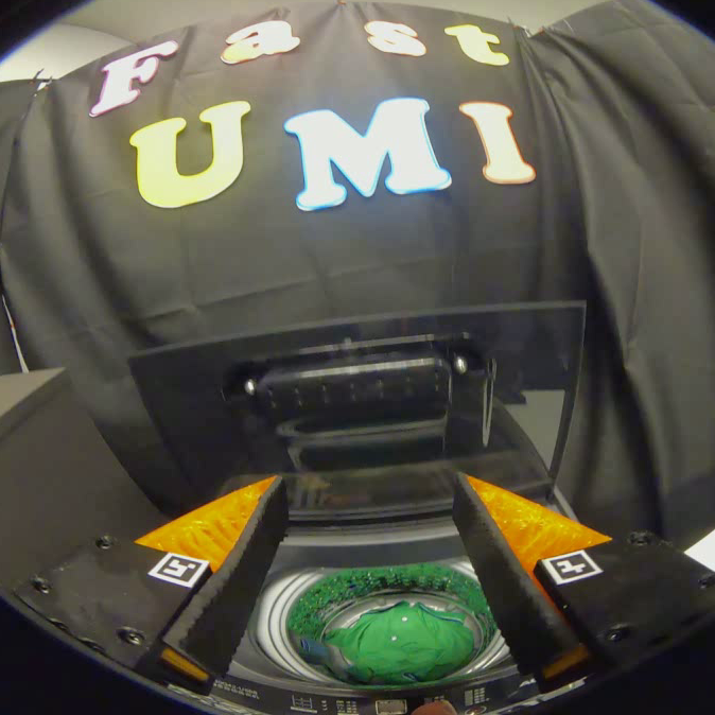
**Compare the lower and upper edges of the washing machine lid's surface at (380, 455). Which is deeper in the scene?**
Lower.

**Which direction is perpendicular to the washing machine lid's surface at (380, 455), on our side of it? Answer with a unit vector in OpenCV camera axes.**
[0.00, 0.39, -0.92]

